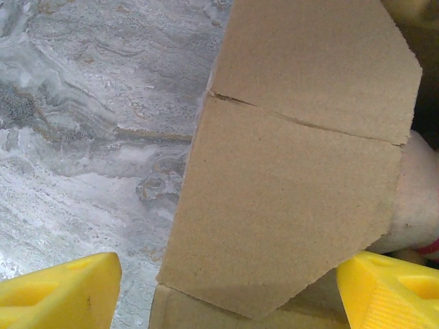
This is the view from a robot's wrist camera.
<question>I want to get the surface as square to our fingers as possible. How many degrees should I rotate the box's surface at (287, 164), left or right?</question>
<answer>turn it right by 3 deg</answer>
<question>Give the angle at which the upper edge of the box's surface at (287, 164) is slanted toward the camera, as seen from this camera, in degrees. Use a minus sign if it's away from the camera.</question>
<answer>2</answer>
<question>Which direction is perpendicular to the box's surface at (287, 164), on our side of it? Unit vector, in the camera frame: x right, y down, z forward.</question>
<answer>[-0.08, 0.02, -1.00]</answer>
